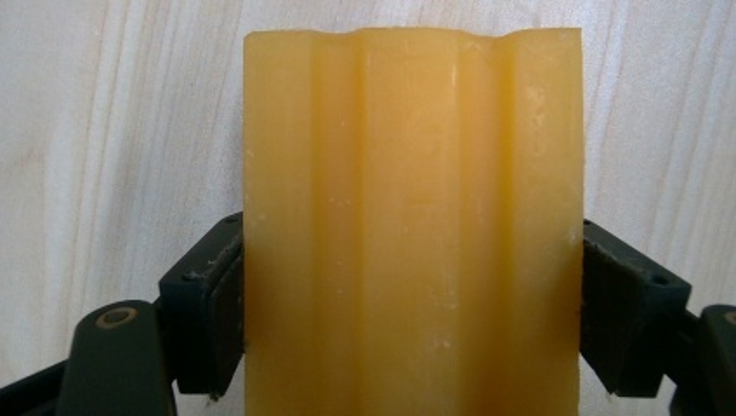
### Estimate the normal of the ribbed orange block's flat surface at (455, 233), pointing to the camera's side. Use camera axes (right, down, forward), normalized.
[0.06, 0.05, -1.00]

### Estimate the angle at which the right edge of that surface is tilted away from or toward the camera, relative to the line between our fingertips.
3 degrees away

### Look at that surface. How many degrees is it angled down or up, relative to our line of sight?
7 degrees down

